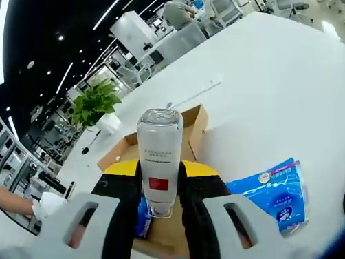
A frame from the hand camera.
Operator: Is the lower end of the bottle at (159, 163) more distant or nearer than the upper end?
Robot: More distant.
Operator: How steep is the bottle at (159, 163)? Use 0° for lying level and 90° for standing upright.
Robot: 49 degrees.
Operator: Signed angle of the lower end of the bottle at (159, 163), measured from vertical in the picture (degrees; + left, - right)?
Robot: 0
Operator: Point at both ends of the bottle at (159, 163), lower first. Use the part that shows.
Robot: (159, 217) and (159, 109)
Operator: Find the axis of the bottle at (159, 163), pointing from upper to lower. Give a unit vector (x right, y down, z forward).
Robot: (-0.02, 0.91, 0.42)
